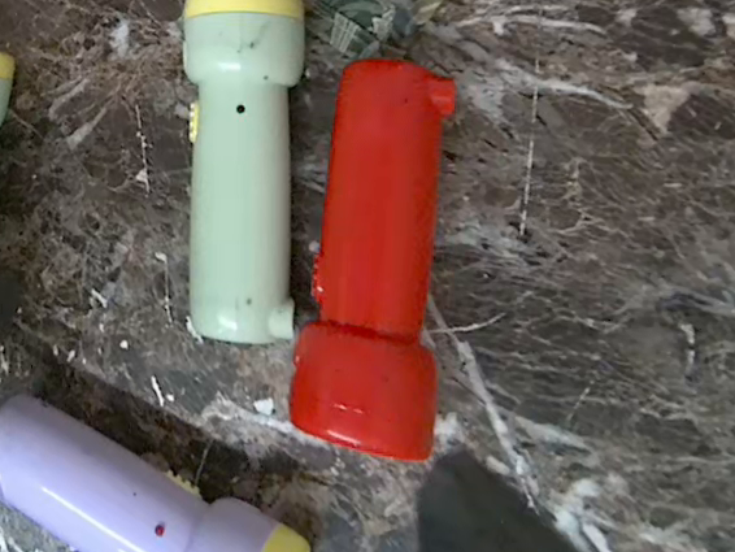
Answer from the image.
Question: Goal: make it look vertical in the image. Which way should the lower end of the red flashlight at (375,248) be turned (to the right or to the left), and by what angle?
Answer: turn it right by 4 degrees

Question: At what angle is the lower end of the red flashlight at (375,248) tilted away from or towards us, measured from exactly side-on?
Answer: towards by 6 degrees

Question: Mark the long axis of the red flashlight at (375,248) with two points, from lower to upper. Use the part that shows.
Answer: (359,450) and (390,60)

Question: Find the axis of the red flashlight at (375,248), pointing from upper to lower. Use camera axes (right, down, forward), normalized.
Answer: (-0.13, 0.99, -0.07)

